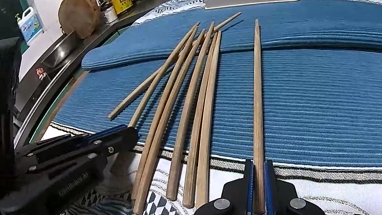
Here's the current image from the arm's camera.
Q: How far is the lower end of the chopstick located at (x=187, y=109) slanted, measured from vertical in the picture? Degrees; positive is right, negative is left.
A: -14
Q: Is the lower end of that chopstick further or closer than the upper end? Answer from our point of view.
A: Closer.
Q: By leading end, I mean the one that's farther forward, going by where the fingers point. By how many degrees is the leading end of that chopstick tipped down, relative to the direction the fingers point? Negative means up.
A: -38
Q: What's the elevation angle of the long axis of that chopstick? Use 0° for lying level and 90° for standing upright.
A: 2°.
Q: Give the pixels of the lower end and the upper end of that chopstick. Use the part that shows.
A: (x=170, y=200) and (x=213, y=22)
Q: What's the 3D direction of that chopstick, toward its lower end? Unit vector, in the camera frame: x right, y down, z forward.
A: x=-0.18, y=0.77, z=-0.62
